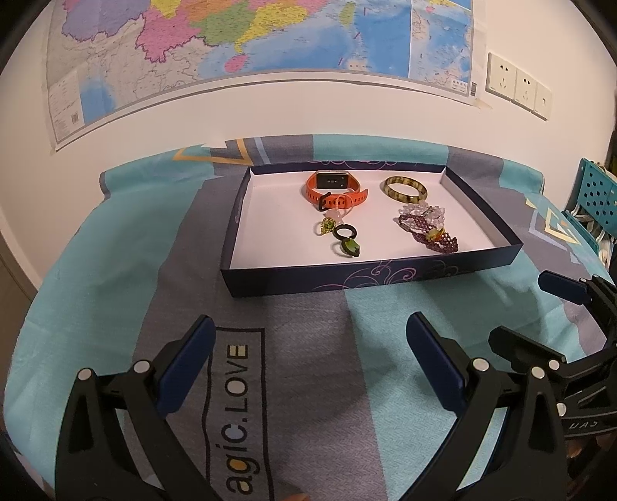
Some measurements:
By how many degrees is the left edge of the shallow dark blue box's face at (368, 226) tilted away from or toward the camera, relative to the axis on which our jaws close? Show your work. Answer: Normal (right, down, forward): (0.00, -0.72, -0.70)
Line between the fingertips: (1.00, 0.01, 0.01)
Result: 1 degree away.
